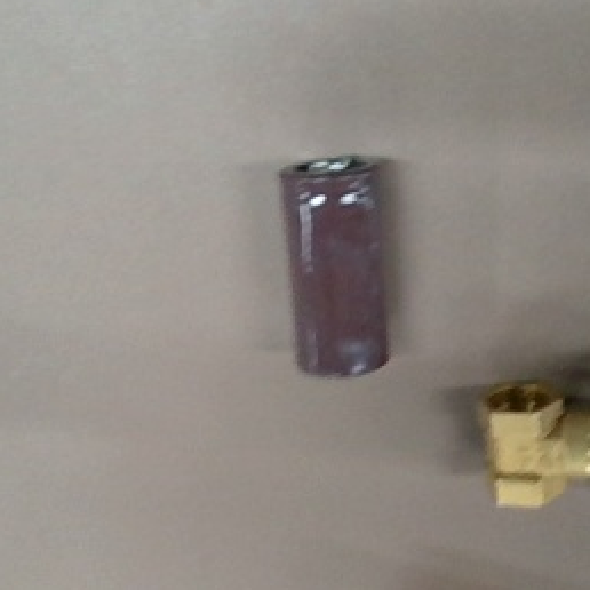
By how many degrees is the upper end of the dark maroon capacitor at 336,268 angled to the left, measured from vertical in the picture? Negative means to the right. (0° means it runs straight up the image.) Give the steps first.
Ends: upper 331,158; lower 342,375
Result: 3
